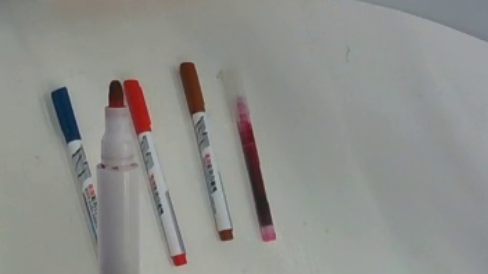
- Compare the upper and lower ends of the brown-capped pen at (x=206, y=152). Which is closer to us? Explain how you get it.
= Ends: lower (x=226, y=240); upper (x=186, y=62)
Axis, upper to lower (right, down, forward): (0.23, 0.93, -0.27)
Result: Lower.
